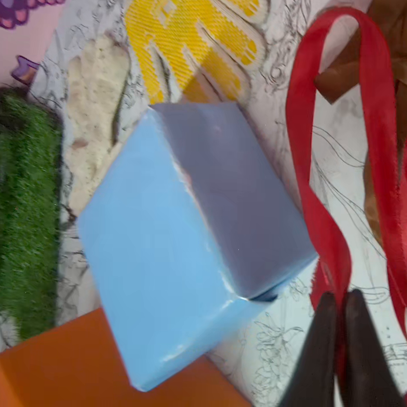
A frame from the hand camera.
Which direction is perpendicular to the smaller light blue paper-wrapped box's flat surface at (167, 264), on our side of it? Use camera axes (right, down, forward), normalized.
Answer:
x=-0.77, y=0.16, z=-0.62
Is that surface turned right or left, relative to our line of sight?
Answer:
Left.
